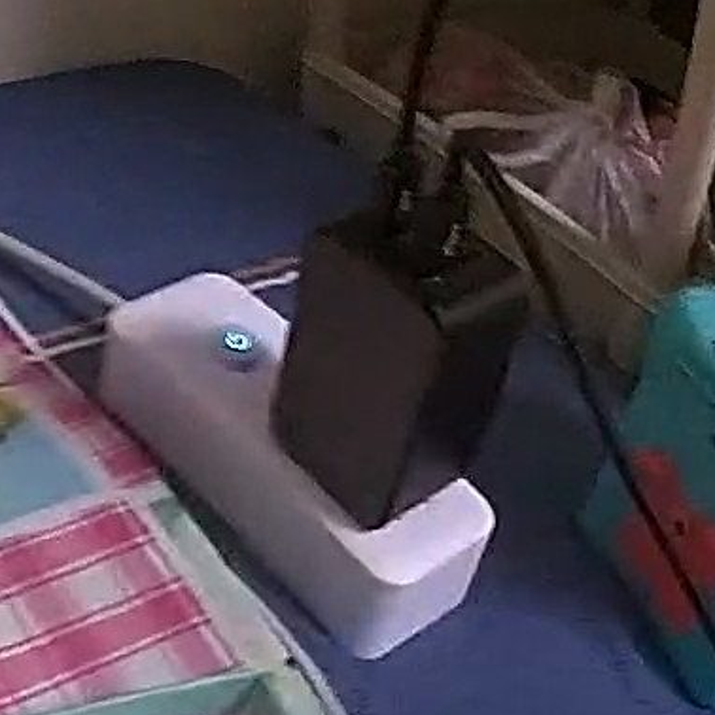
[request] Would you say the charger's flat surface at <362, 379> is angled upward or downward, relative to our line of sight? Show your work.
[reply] Normal (right, down, forward): x=-0.63, y=0.34, z=-0.70
Result: down
